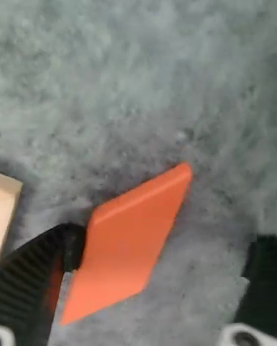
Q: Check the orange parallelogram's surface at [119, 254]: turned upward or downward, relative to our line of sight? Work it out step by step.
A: Normal (right, down, forward): (0.10, 0.47, -0.87)
Result: down
